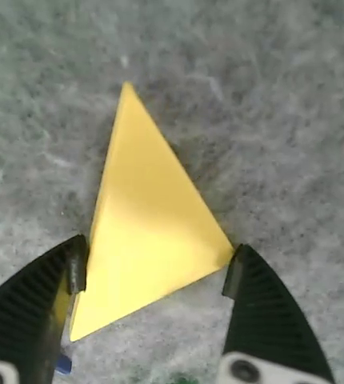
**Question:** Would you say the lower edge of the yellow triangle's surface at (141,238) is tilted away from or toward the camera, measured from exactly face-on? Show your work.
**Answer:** Normal (right, down, forward): x=0.17, y=0.40, z=-0.90
Result: away

